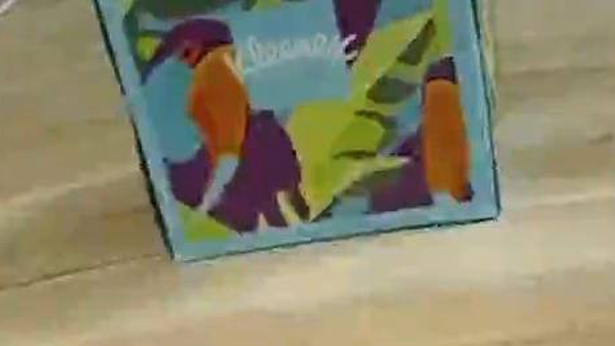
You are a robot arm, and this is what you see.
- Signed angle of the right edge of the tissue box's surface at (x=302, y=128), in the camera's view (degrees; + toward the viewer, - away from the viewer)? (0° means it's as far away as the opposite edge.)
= 7
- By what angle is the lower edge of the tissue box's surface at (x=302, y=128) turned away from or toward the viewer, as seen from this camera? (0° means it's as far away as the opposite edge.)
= Away by 20 deg
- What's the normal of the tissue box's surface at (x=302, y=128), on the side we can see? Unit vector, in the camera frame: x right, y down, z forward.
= (-0.12, 0.36, -0.93)
